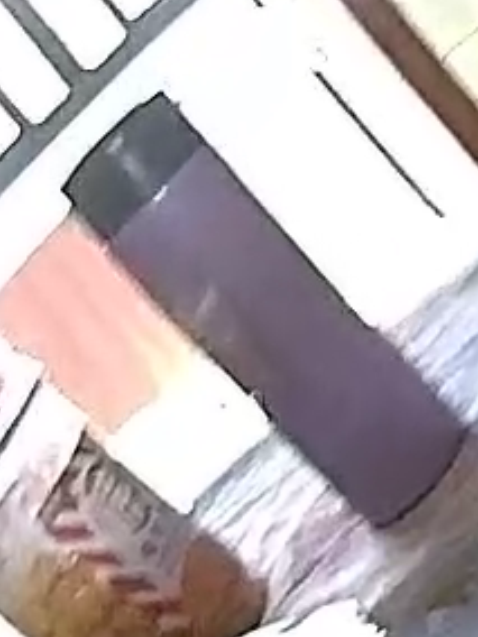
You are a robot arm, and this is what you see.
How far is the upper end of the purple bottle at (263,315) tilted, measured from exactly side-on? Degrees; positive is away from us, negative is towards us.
-8

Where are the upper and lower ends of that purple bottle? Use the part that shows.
(106,135) and (428,491)

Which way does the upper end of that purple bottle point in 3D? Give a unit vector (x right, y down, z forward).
[-0.69, -0.72, -0.12]

